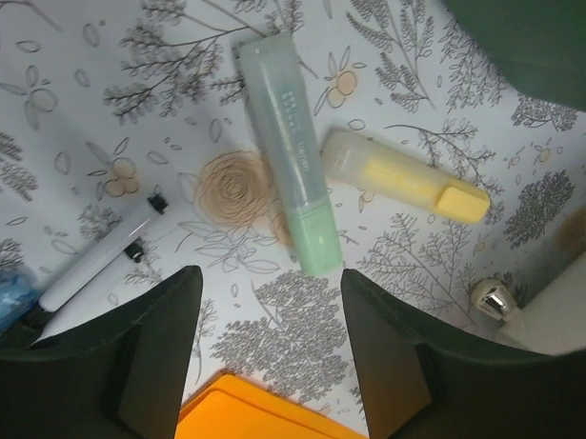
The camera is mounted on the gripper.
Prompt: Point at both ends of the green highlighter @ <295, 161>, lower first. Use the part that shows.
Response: <325, 273> and <261, 39>

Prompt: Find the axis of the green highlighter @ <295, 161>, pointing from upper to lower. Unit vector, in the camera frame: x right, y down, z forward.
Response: (0.26, 0.87, 0.41)

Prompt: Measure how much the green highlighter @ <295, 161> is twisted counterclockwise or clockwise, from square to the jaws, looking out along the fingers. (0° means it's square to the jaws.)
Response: 18° counterclockwise

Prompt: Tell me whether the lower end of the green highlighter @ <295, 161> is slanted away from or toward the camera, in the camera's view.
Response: away from the camera

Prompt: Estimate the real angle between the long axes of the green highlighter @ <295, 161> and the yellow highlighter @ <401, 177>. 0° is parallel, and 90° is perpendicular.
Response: 51°

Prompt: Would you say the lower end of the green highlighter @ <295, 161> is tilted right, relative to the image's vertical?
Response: yes

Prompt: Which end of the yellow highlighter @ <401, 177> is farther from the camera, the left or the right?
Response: the right end

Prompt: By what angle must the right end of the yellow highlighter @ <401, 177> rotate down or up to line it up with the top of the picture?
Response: turn it 22° up

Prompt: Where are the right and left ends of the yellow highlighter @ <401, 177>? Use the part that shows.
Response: <486, 212> and <324, 146>

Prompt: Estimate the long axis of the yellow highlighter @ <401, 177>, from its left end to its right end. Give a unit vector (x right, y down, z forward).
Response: (0.86, 0.25, 0.44)

